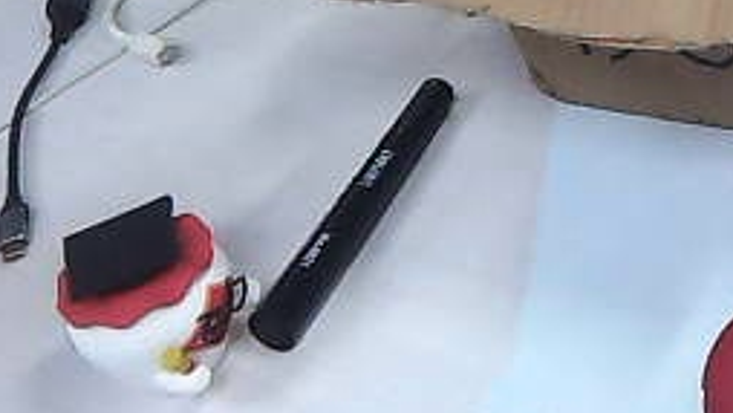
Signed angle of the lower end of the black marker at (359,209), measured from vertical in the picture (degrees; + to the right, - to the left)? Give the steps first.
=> Ends: lower (265,344); upper (446,82)
Result: -35
